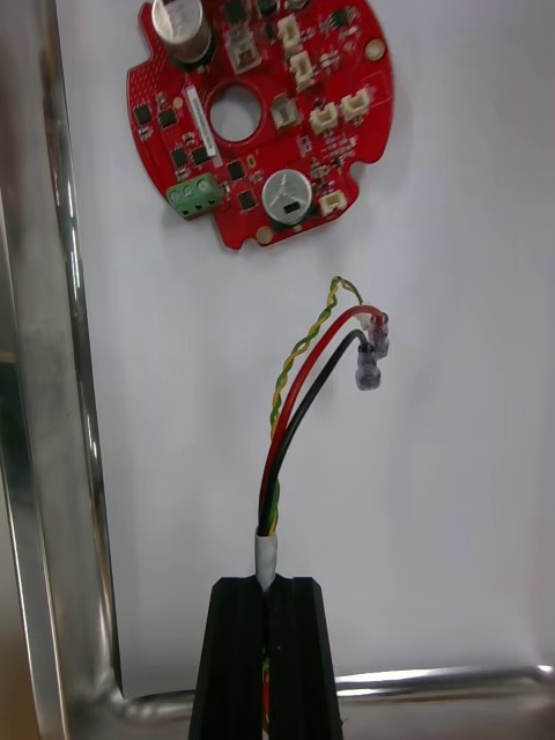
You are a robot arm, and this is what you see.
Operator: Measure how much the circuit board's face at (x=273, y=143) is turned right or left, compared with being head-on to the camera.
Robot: left by 6 deg
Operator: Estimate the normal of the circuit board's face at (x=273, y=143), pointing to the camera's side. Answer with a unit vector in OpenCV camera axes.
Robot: x=-0.09, y=0.23, z=-0.97
